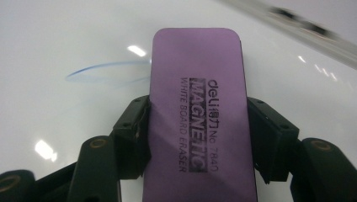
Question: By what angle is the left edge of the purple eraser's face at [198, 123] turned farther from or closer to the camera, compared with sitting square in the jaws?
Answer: 2 deg farther

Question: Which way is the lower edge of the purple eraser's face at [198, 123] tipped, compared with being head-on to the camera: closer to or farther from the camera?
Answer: closer

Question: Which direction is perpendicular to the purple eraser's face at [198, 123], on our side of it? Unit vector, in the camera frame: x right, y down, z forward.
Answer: (-0.03, -0.26, -0.97)

